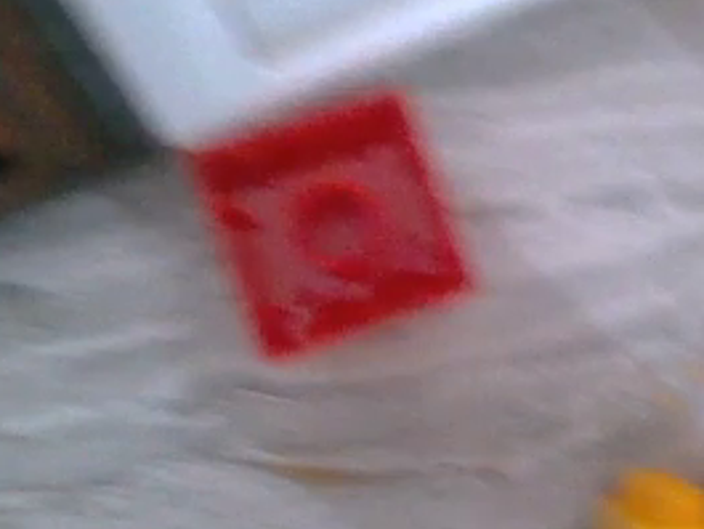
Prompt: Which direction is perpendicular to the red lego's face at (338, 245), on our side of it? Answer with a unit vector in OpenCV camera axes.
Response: (-0.08, -0.06, -1.00)

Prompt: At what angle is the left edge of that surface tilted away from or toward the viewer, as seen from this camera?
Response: 5 degrees away

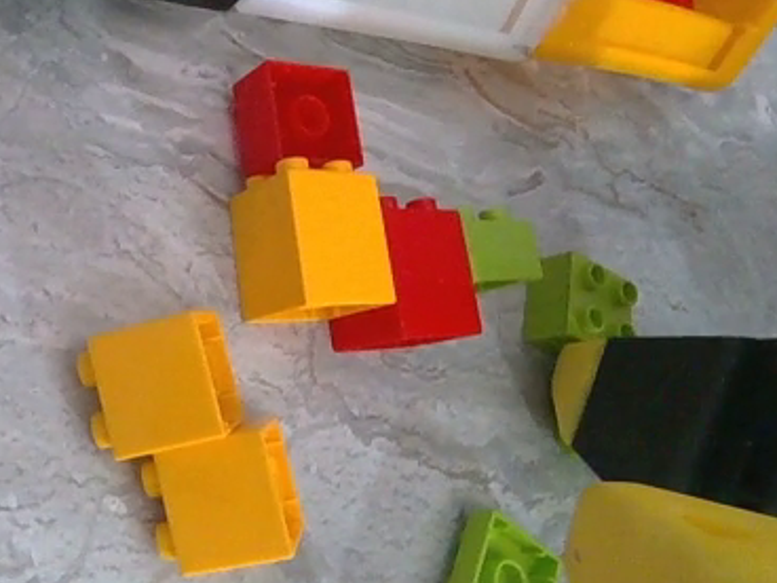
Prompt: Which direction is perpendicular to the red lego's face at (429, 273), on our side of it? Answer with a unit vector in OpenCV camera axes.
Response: (0.64, -0.19, -0.75)

